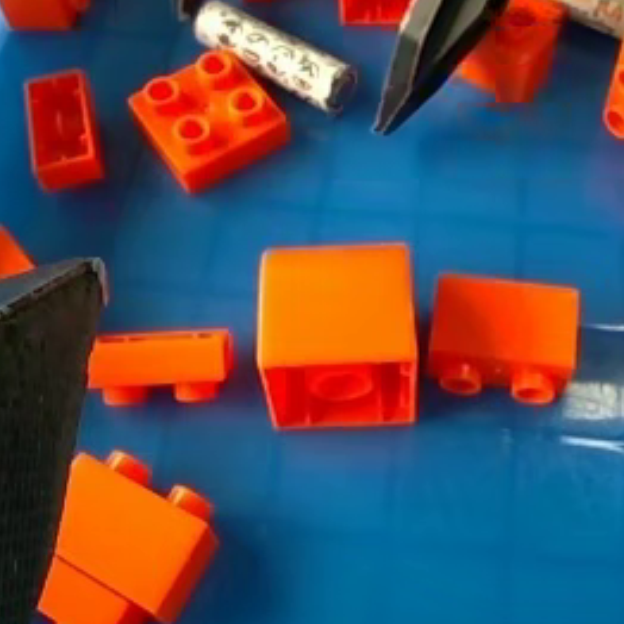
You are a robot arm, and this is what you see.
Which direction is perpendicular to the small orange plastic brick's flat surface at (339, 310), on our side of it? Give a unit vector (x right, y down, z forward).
x=-0.08, y=-0.48, z=-0.88
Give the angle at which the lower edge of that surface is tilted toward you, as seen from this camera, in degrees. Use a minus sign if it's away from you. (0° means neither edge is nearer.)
28
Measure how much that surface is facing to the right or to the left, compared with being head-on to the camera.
To the left by 4 degrees
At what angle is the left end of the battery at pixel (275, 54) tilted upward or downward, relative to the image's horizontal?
Upward by 28 degrees
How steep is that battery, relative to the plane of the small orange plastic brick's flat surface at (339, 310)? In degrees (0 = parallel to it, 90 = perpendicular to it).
0 degrees
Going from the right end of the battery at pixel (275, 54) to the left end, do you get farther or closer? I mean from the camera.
Farther
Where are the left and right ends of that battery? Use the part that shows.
(197, 12) and (351, 95)
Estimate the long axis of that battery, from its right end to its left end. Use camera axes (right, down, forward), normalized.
x=-0.78, y=-0.52, z=0.35
